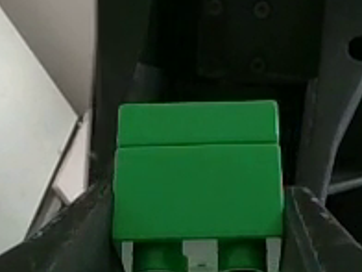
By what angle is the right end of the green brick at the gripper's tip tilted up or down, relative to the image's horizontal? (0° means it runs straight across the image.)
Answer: 3° up.
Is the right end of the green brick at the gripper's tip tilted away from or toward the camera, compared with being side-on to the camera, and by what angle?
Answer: 2° toward the camera.
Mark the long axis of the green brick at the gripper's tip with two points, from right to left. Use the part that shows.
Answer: (x=276, y=120) and (x=118, y=128)
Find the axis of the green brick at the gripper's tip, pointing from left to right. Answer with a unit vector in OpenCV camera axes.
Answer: x=1.00, y=-0.05, z=-0.06
